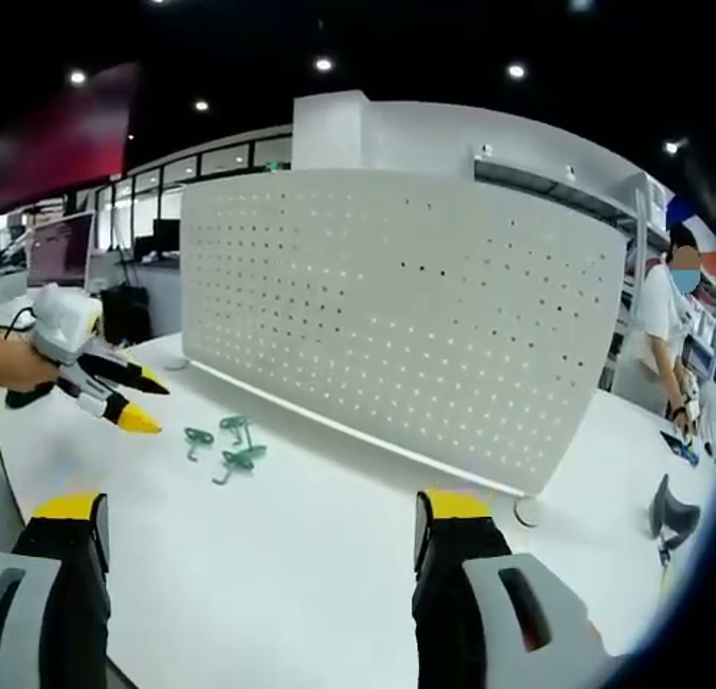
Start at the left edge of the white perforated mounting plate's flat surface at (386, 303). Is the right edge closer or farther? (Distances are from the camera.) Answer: Closer
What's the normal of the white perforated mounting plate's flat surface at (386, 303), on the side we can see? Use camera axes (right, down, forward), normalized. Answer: x=-0.36, y=0.25, z=-0.90
